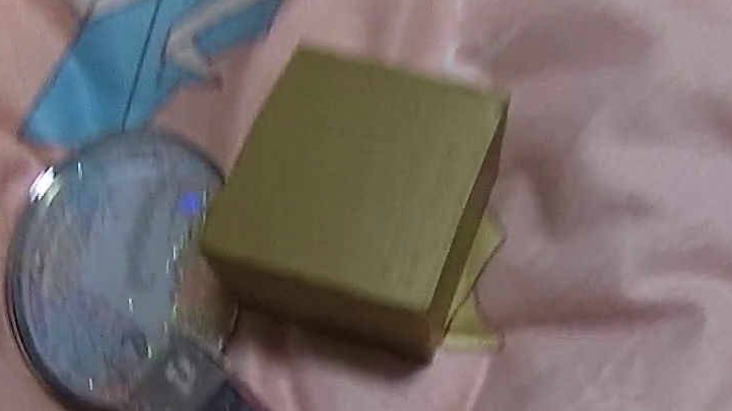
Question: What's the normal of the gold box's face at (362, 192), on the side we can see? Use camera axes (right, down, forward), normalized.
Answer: x=-0.13, y=-0.42, z=-0.90

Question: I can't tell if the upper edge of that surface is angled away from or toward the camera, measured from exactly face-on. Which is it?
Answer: Away

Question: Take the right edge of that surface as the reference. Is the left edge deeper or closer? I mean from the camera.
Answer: Deeper

